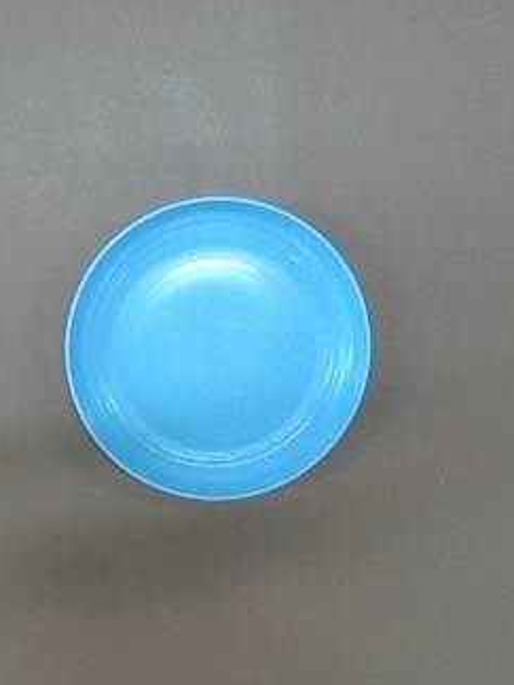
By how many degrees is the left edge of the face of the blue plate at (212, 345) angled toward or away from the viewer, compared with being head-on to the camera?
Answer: 4 deg toward the viewer
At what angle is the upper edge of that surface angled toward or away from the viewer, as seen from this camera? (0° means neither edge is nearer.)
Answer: 6 deg toward the viewer
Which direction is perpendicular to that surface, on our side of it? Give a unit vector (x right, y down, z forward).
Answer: (0.12, 0.10, -0.99)
